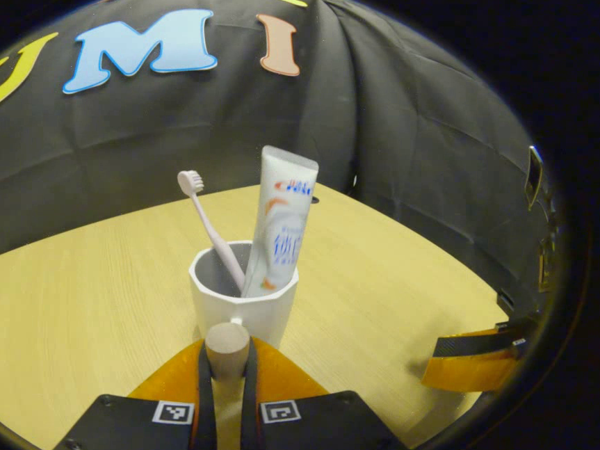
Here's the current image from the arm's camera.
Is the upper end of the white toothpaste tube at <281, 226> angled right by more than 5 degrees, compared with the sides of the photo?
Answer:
yes
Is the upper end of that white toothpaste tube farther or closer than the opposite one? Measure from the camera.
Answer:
closer
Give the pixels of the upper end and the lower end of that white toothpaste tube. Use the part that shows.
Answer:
<296, 150> and <261, 301>
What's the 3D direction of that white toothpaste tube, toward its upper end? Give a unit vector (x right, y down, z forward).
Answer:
[0.22, -0.96, -0.17]
